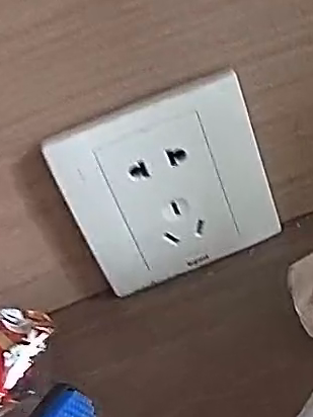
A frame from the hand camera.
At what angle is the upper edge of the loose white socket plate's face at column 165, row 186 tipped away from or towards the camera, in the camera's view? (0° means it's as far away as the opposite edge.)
29° towards
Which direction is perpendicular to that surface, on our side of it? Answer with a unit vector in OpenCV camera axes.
[0.13, 0.51, -0.85]
